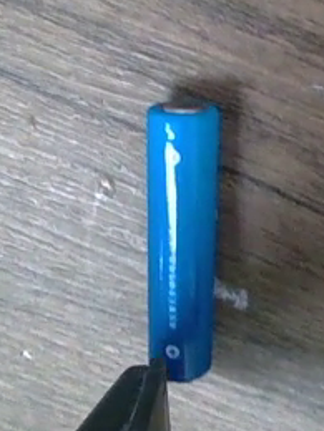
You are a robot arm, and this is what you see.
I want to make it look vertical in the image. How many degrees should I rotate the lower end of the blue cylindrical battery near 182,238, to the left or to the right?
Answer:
Turn it 1 degree right.
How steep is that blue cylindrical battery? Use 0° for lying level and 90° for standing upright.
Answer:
1 degree.
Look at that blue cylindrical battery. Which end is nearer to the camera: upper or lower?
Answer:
Upper.
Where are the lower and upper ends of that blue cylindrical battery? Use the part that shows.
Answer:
179,380 and 185,101
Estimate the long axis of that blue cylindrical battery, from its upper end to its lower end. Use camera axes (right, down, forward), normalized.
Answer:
[-0.01, 0.93, 0.36]
